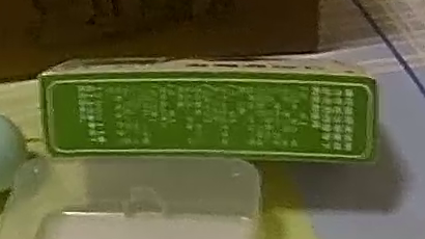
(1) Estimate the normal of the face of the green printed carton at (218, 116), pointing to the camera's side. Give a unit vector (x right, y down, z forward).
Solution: [-0.04, 0.15, -0.99]
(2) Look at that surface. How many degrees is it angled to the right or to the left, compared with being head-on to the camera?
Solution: 2° left
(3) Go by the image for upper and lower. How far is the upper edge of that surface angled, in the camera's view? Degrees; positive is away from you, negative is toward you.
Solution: -9
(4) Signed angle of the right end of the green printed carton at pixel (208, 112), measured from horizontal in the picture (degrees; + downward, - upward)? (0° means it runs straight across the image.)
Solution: 4
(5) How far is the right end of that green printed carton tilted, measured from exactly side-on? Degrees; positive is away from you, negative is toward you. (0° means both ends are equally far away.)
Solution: -2
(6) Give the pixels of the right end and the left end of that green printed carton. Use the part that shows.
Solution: (378, 127) and (38, 104)
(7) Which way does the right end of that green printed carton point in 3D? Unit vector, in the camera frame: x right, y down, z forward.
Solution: [1.00, 0.06, -0.03]
